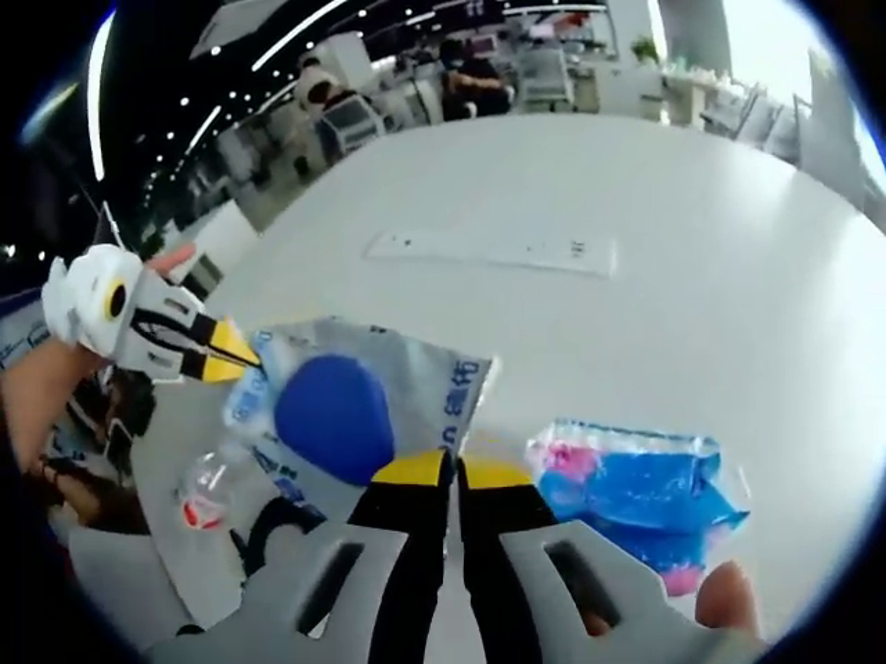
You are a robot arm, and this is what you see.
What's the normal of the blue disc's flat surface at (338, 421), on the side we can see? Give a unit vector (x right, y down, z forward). [-0.42, -0.36, -0.83]
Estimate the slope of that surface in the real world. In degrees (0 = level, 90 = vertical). 15 deg.
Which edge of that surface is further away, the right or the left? Left.
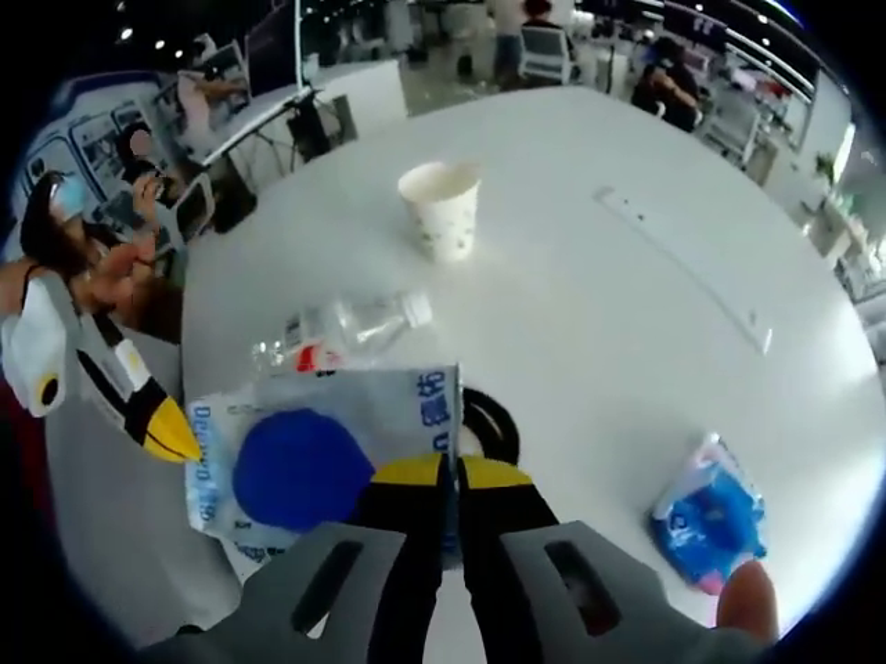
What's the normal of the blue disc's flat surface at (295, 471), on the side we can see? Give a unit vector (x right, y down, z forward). [-0.18, -0.46, -0.87]
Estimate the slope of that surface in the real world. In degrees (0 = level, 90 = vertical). 3 deg.
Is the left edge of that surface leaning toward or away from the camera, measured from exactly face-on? Away.
